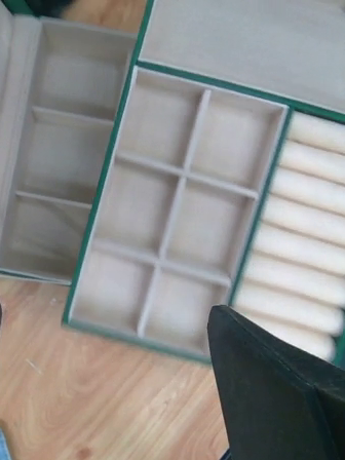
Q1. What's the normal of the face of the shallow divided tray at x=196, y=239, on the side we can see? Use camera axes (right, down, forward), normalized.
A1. [0.06, 0.01, -1.00]

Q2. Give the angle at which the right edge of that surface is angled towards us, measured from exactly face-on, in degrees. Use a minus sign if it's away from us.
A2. -6

